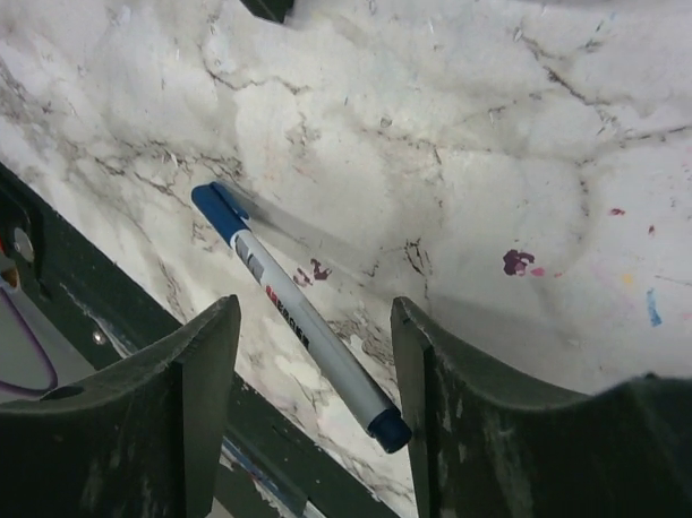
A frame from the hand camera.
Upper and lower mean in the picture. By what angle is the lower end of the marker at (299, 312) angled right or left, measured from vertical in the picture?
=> 39 degrees right
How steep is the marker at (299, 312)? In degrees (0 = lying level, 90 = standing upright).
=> 18 degrees
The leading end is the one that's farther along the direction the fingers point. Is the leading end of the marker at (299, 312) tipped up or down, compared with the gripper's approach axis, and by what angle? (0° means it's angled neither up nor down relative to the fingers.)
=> 6 degrees down
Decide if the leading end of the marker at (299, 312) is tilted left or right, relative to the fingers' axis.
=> left
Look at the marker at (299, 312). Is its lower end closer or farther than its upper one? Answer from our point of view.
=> closer
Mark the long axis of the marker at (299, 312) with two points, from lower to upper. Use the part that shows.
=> (405, 445) and (198, 184)
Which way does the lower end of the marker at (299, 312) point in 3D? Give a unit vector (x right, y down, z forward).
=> [0.58, 0.58, -0.58]
